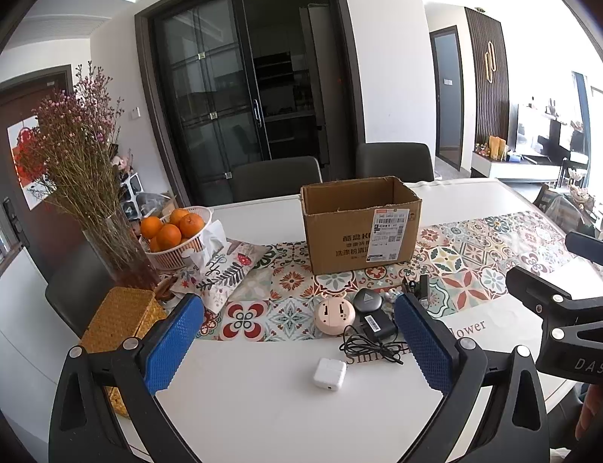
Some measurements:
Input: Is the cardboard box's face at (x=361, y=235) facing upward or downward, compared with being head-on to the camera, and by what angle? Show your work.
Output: Normal (right, down, forward): (0.01, 0.53, -0.85)
Result: 34 degrees down
